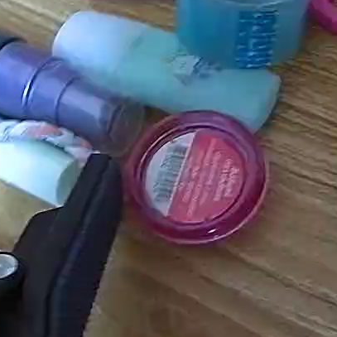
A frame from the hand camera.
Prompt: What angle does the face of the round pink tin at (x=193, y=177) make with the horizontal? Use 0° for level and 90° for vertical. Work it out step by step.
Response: Normal (right, down, forward): x=-0.26, y=-0.39, z=-0.88
Up: x=-0.23, y=-0.43, z=-0.87
Result: 3 degrees

